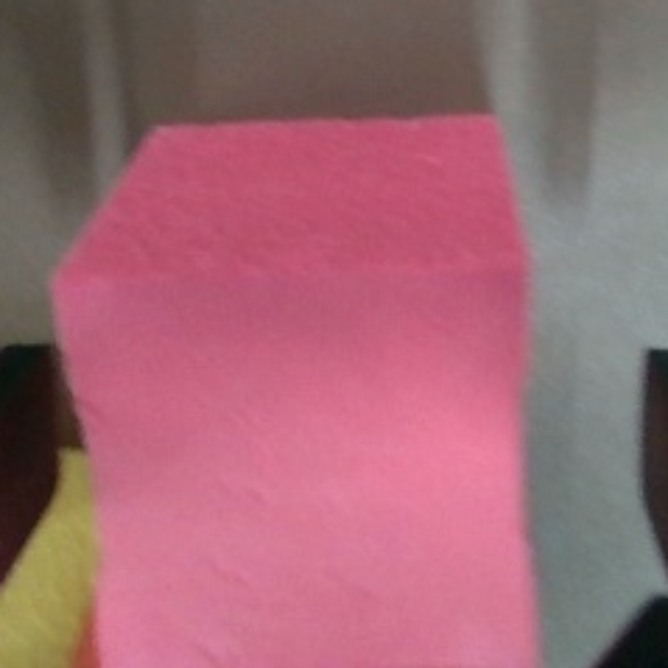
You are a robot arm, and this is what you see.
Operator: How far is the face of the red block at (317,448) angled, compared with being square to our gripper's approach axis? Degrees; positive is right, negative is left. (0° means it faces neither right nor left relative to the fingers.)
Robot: 1
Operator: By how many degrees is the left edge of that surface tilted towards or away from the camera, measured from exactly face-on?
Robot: Away by 4°.
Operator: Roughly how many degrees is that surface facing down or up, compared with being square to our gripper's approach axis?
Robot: Down by 7°.
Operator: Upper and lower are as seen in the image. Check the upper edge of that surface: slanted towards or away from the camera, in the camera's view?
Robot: Towards.
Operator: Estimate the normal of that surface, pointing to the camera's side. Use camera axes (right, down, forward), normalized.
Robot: [-0.05, 0.47, -0.88]
